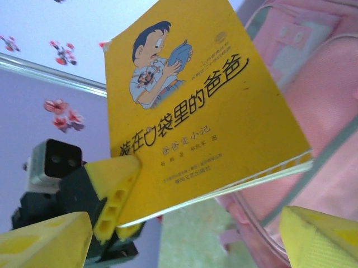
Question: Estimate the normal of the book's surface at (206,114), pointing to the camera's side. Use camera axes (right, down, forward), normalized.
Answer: (-0.60, -0.28, -0.75)

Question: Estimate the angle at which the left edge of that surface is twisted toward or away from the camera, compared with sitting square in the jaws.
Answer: 35° away from the camera

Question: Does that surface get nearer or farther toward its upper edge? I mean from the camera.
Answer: Farther

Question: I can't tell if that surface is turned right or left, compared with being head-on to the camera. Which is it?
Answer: Left

